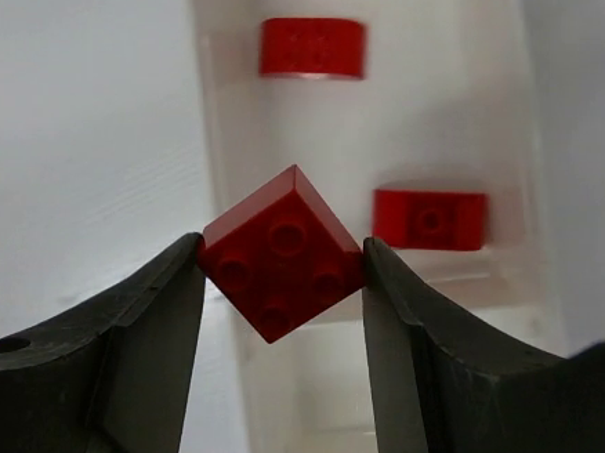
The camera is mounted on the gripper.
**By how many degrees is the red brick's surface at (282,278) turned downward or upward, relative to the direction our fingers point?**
34° up

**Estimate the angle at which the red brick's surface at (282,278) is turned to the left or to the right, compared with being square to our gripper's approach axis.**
1° right

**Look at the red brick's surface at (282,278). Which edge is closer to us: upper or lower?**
upper

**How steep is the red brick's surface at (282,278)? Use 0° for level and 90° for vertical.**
17°

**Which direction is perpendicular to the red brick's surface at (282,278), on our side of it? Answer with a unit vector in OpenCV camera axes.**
(0.00, 0.35, -0.94)

